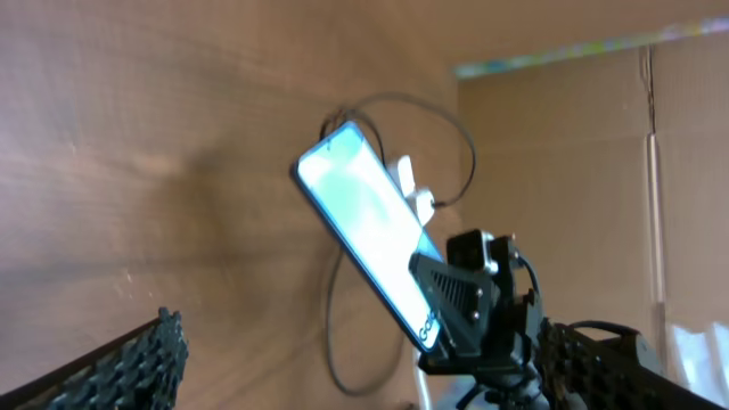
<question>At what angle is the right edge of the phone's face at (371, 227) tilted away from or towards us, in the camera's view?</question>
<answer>42° away from us</answer>
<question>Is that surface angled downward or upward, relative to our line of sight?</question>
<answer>upward</answer>
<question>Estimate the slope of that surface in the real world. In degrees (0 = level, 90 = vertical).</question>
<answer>25°</answer>
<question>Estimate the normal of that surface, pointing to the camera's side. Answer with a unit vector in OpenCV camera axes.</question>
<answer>[0.63, -0.32, -0.71]</answer>
